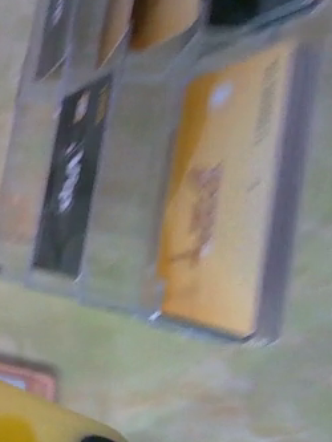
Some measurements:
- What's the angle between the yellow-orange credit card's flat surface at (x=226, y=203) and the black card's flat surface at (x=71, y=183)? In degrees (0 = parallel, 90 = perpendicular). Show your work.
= Normal (right, down, forward): (-0.74, -0.20, -0.64)
Other normal: (-0.81, -0.19, -0.55)
Result: 7 degrees.
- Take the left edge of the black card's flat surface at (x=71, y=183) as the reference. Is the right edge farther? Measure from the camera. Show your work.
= Normal (right, down, forward): (-0.81, -0.19, -0.55)
Result: No.
